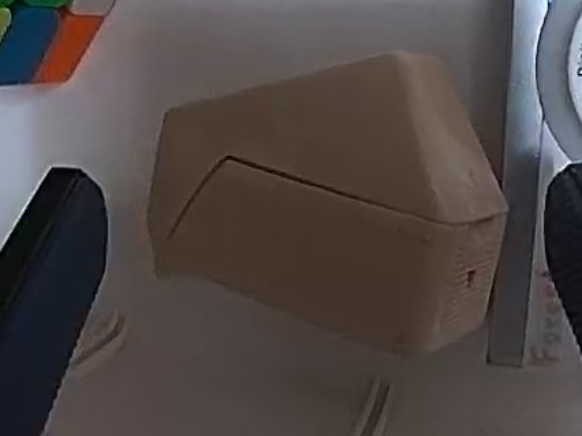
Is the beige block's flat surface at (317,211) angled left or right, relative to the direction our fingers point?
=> left
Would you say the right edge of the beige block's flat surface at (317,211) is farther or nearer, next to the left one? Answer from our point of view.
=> nearer
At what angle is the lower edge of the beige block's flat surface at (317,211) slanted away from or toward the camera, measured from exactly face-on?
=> away by 9°
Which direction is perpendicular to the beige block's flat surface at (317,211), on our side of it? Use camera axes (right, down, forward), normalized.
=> (-0.33, 0.15, -0.93)
